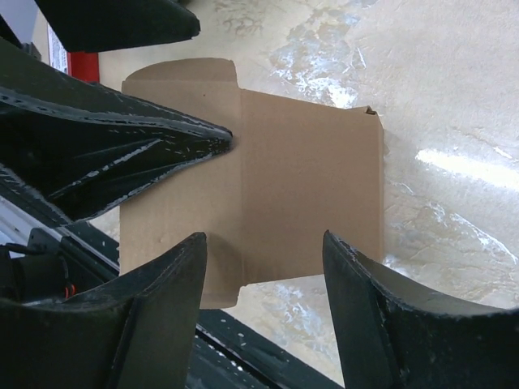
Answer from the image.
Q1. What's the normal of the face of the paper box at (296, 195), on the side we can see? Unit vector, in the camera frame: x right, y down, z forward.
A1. (0.51, -0.02, -0.86)

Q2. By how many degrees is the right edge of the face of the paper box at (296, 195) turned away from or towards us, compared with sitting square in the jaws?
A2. 32° away from us

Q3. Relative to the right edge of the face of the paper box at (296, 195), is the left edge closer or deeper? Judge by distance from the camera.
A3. closer

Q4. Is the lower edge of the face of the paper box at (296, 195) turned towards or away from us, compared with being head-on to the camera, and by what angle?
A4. 1° towards us

